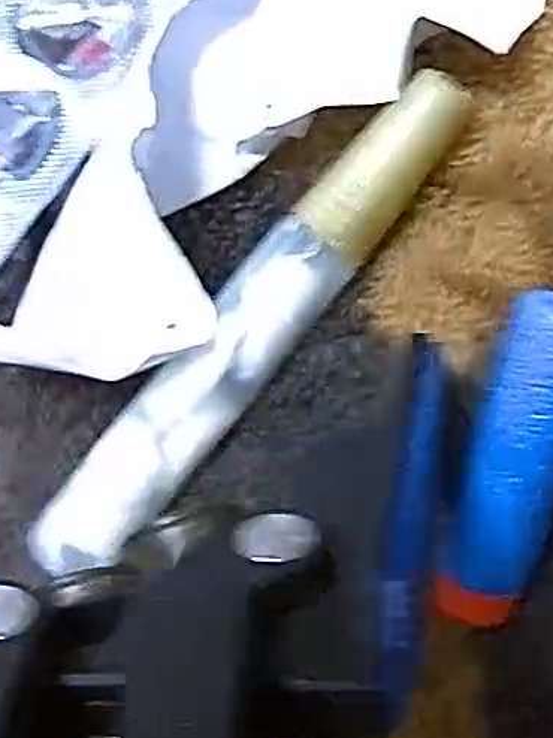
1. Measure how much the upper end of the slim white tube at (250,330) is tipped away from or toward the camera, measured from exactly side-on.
7° toward.
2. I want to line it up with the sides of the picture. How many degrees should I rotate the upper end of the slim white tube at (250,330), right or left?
Turn it 40° left.
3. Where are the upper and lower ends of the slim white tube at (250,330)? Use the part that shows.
(459,85) and (48,576)
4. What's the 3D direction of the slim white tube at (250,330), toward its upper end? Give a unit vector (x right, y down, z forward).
x=0.64, y=-0.76, z=-0.13
